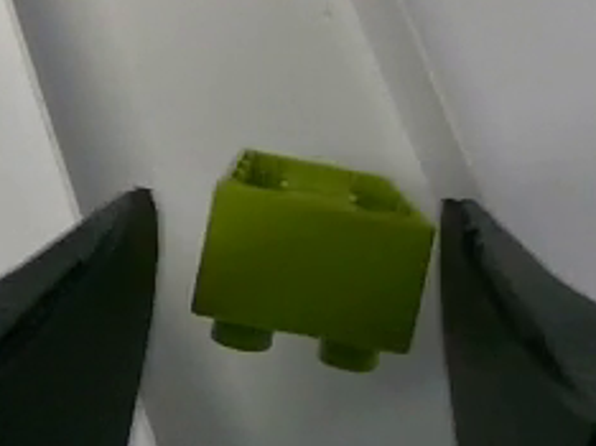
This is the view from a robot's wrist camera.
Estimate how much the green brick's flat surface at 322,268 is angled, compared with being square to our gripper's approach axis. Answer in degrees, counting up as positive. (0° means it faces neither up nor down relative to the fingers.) 44
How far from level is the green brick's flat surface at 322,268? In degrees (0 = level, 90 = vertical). 25°.
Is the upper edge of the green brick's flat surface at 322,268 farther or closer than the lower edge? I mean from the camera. Closer.
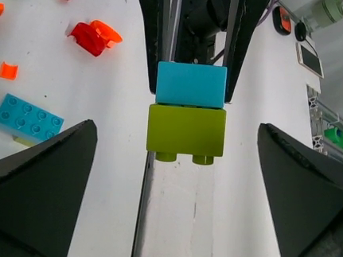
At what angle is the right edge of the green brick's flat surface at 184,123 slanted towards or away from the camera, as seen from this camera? Towards the camera by 3°.
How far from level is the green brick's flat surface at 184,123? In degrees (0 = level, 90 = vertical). 45°.
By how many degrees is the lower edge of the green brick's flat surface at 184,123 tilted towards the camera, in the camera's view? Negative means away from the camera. 16
